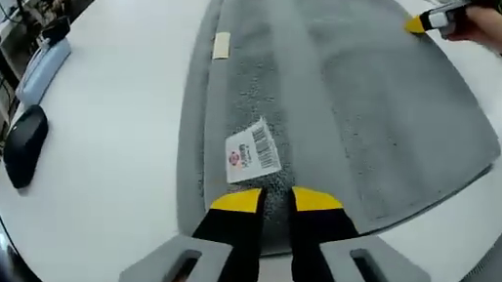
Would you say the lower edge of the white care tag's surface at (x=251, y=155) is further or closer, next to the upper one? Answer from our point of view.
Closer.
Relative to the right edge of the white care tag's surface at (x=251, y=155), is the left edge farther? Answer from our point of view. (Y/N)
Y
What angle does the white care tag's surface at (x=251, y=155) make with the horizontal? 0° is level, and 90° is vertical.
22 deg.
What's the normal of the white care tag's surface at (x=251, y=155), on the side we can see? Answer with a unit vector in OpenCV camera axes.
x=-0.37, y=-0.37, z=-0.85
